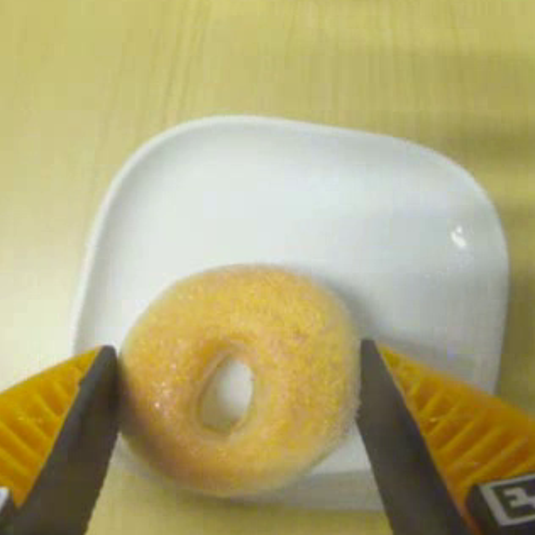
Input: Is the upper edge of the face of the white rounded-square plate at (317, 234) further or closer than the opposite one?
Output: Further.
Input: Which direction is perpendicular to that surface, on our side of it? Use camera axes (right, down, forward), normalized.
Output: [0.00, -0.09, -1.00]
